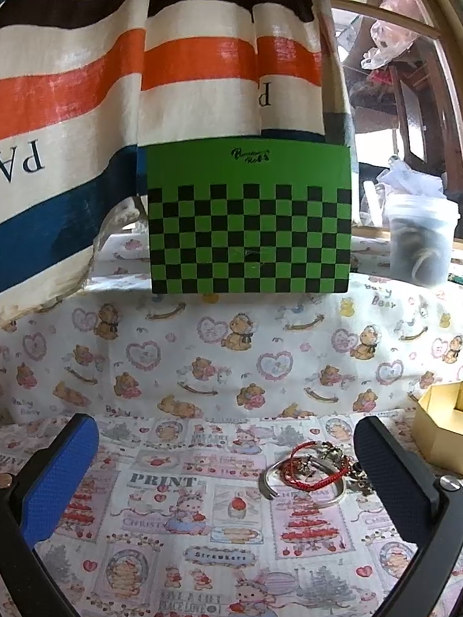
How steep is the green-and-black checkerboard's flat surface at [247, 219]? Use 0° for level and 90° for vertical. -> 86°.
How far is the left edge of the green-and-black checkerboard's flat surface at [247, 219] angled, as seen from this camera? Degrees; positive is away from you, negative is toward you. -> -3
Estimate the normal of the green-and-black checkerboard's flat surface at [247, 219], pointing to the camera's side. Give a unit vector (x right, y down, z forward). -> (0.00, 0.29, -0.96)
